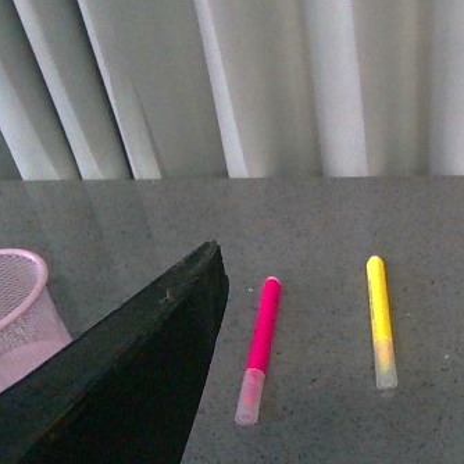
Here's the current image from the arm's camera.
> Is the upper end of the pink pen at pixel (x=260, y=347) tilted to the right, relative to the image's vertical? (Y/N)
Y
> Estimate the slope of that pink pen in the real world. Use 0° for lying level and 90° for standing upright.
3°
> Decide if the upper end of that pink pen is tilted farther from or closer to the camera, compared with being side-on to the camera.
farther
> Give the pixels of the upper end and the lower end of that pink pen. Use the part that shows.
(x=274, y=277) and (x=245, y=424)
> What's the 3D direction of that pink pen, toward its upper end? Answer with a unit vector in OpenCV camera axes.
(0.19, -0.65, 0.74)
